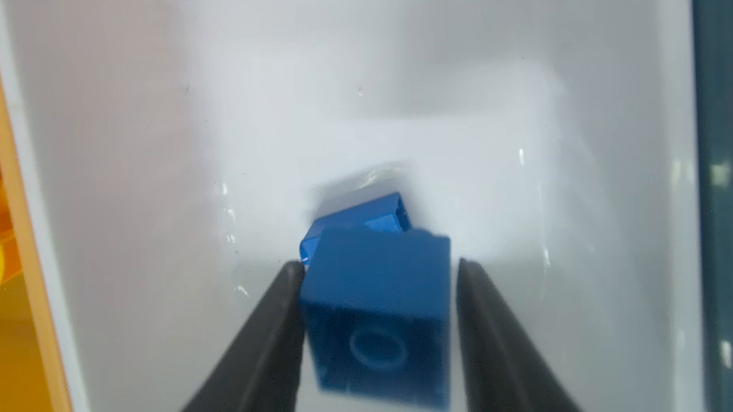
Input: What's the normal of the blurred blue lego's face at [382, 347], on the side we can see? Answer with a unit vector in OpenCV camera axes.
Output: (-0.18, 0.66, -0.73)
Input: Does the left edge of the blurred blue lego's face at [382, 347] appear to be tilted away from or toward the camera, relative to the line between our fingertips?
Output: Away from the camera
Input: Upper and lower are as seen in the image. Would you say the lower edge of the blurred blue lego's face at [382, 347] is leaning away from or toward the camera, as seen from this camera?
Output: Away from the camera
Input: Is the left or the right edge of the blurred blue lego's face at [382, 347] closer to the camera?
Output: The right edge
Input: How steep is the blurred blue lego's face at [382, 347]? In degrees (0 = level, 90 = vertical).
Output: 15 degrees
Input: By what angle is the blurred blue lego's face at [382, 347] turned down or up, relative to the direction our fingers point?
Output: Up by 4 degrees
